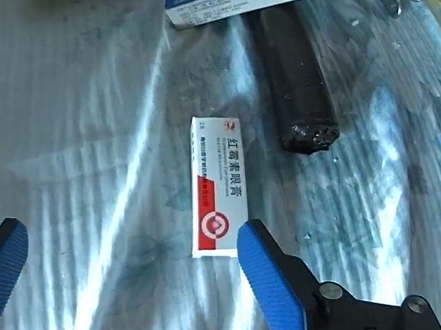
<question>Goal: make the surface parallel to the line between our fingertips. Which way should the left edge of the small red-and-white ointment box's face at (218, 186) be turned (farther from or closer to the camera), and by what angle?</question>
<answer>turn it closer to the camera by 4 degrees</answer>
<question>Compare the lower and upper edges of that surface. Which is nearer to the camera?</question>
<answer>lower</answer>
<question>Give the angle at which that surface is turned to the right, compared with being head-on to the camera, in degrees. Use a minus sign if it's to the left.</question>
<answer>11</answer>
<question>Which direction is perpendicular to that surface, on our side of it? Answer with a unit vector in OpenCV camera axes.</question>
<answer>[0.18, -0.36, -0.91]</answer>
